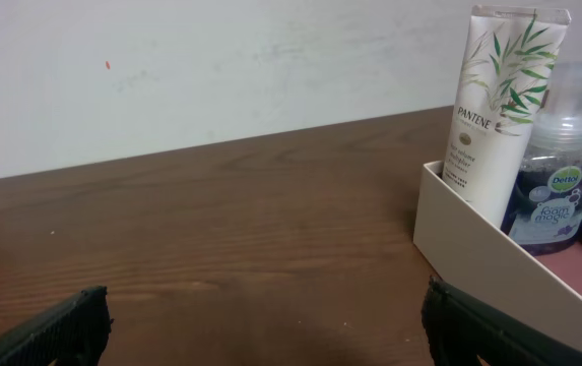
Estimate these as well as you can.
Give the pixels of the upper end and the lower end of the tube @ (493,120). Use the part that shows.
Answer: (521,1) and (469,221)
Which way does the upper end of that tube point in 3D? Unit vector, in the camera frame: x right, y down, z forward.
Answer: x=-0.02, y=-0.91, z=-0.42
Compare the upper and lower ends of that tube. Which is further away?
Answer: lower
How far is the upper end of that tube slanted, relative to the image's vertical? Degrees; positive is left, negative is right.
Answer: -13
